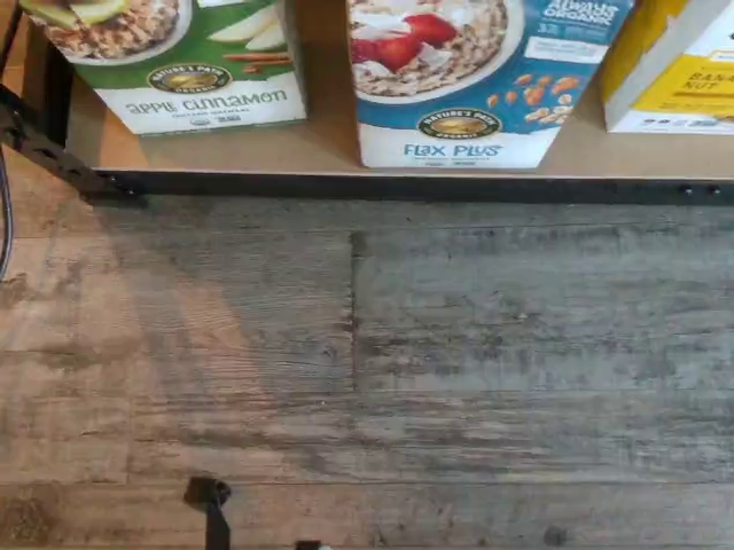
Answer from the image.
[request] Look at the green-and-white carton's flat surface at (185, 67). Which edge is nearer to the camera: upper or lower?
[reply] The upper edge.
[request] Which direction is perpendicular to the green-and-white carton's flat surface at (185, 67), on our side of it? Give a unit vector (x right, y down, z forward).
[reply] (0.10, 0.97, -0.20)
